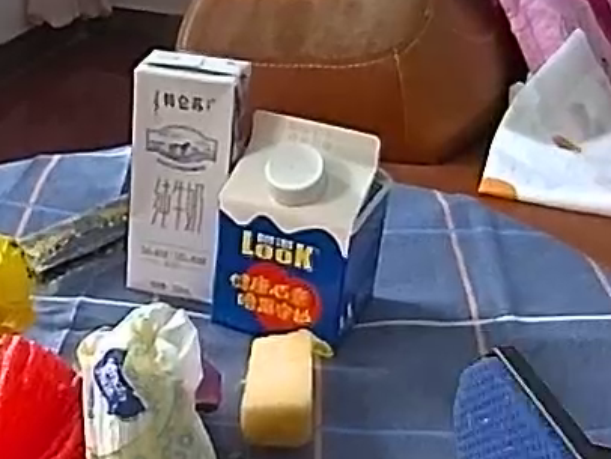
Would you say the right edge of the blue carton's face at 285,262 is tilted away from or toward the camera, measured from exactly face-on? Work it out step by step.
Normal (right, down, forward): (-0.33, 0.38, -0.87)
Result: toward
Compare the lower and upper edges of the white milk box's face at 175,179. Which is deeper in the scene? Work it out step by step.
Normal (right, down, forward): (-0.17, 0.41, -0.90)
Result: lower
